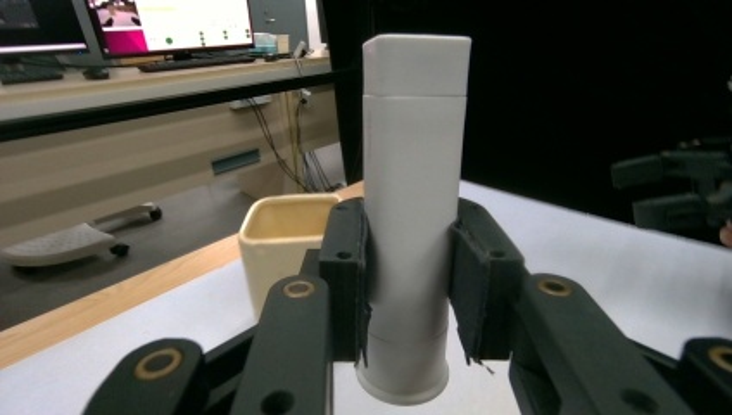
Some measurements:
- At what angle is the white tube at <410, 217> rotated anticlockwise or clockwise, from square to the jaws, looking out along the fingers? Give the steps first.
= Ends: upper <415, 34>; lower <404, 404>
Axis, lower to upper (right, down, forward): (0.00, -0.97, -0.25)
Fingers: (0.00, -0.30, 0.95)
Result: 0 degrees
